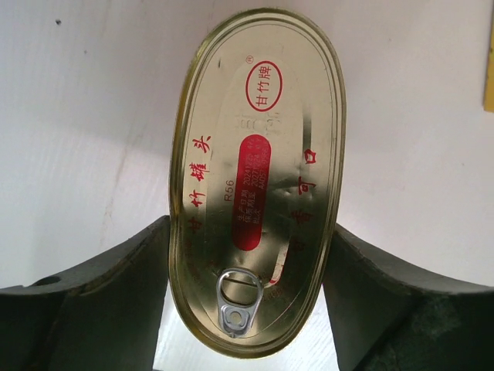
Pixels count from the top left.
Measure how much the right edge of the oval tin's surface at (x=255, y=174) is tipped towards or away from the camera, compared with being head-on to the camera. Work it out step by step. Normal (right, down, forward): x=-0.18, y=0.15, z=-0.97
Result: Towards by 9°
